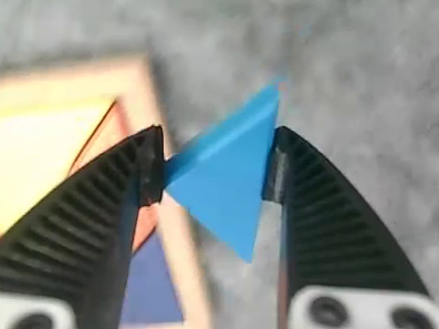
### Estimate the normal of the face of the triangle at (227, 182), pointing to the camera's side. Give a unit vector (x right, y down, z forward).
x=0.05, y=0.68, z=-0.73

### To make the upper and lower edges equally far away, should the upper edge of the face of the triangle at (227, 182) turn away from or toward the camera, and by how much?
turn it 45 deg away from the camera

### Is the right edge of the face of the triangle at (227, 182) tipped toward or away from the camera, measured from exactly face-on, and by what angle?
5 deg away

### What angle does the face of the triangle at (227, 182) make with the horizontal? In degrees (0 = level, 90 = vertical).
7 deg

